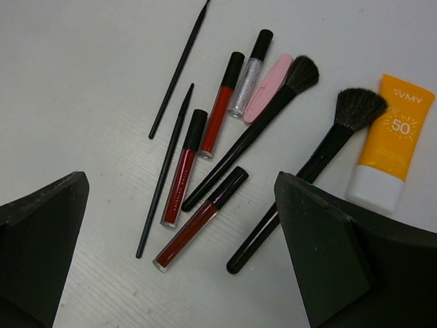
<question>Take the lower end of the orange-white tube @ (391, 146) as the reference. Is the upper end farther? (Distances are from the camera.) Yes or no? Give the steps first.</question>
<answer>Ends: upper (416, 79); lower (368, 208)
Axis, lower to upper (right, down, forward): [0.46, -0.86, 0.21]
Result: yes</answer>
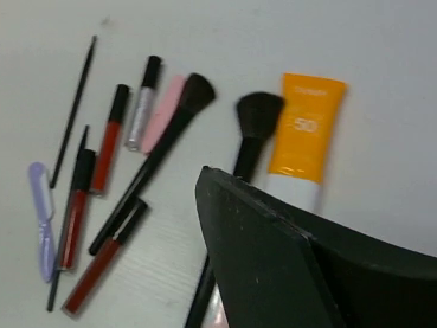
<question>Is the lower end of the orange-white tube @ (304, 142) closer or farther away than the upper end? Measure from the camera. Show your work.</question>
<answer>Ends: lower (290, 205); upper (317, 77)
Axis, upper to lower (right, down, forward): [-0.26, 0.89, -0.37]
Result: closer</answer>
